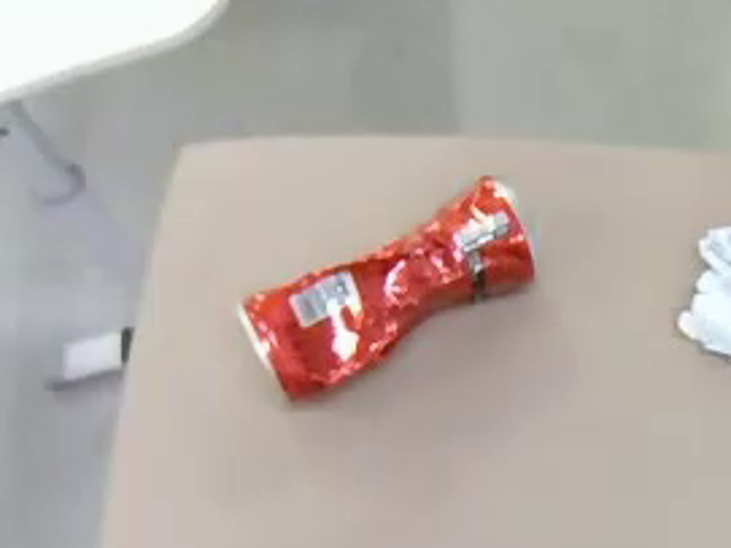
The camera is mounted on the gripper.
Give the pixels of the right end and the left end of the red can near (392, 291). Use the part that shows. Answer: (524, 223) and (262, 364)
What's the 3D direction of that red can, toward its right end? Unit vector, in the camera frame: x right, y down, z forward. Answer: [0.89, -0.46, 0.02]
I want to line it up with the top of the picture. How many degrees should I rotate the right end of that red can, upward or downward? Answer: Turn it 28 degrees downward
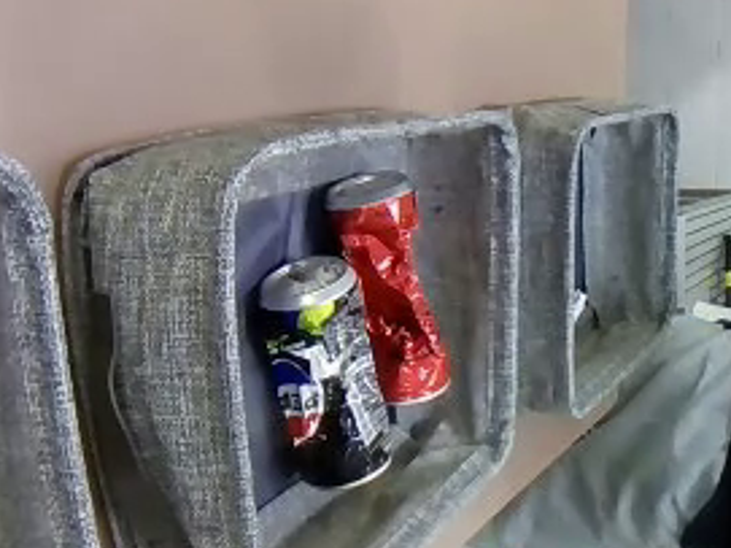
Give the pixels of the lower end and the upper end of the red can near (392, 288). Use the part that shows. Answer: (424, 401) and (362, 174)
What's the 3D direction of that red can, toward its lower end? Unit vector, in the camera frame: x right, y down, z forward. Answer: [0.27, 0.89, 0.37]
